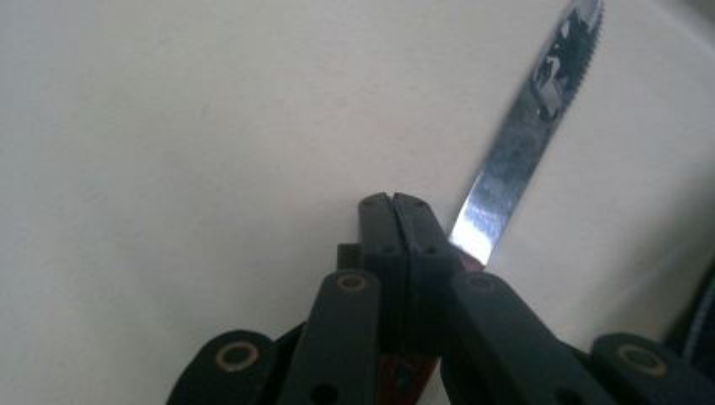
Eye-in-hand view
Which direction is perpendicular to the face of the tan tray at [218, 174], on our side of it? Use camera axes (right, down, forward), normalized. x=-0.08, y=-0.16, z=-0.98
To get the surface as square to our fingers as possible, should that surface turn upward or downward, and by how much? turn it downward by 27 degrees
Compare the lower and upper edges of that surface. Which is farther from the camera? the upper edge
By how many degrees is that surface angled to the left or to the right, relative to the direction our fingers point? to the left by 6 degrees
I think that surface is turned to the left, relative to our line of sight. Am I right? yep
